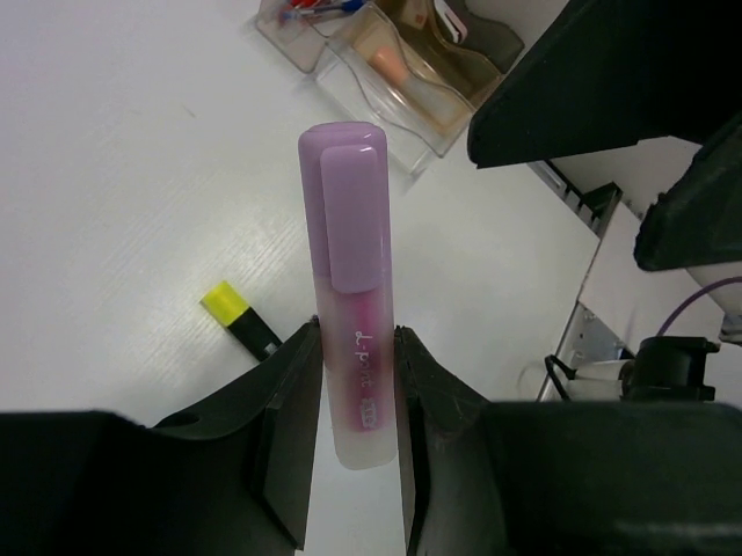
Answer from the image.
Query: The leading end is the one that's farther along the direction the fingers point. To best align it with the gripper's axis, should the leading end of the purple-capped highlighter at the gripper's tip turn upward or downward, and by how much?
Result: turn it downward by 67 deg
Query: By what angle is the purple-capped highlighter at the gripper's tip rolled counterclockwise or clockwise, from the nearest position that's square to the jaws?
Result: counterclockwise by 1 deg
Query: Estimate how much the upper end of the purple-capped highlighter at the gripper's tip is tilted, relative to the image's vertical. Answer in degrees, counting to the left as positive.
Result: 3
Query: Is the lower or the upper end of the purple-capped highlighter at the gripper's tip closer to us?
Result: the upper end
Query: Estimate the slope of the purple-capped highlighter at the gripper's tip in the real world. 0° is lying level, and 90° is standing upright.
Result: 35 deg
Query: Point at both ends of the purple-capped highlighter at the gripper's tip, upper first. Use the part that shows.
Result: (344, 122) and (363, 468)
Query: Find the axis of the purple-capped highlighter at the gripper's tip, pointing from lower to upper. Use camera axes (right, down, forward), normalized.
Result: x=-0.03, y=-0.89, z=-0.45
